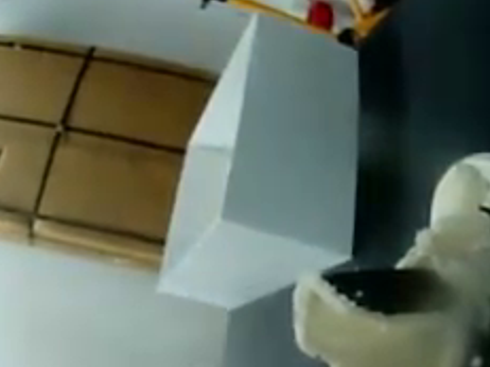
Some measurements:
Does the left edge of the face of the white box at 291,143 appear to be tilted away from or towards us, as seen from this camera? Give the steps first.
Normal (right, down, forward): x=0.36, y=-0.38, z=-0.85
Result: Towards us.

